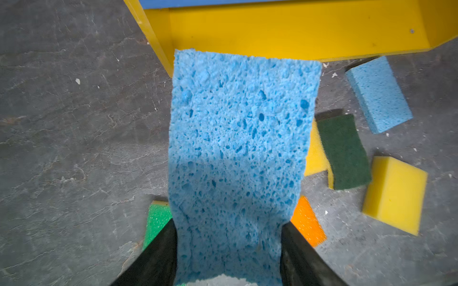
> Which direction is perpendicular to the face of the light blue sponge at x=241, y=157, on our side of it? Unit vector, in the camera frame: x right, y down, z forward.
(0.03, 0.09, -1.00)
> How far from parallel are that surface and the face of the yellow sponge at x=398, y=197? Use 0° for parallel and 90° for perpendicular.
10 degrees
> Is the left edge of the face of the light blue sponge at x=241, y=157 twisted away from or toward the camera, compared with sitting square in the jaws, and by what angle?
Toward the camera by 1 degree
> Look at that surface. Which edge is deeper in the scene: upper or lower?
The lower edge
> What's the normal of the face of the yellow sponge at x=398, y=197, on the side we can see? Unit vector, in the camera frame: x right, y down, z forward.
(0.07, -0.08, -0.99)
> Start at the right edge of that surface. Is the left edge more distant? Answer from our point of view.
No
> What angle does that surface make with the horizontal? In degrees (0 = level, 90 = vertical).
0 degrees
